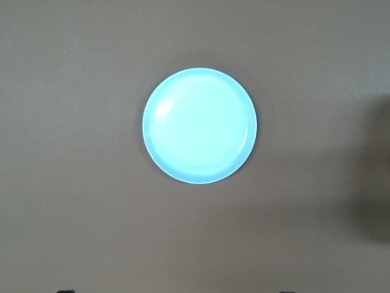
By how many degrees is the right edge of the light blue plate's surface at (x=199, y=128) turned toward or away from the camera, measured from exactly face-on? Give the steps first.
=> Normal (right, down, forward): (-0.03, 0.07, -1.00)
Result: 1 deg toward the camera
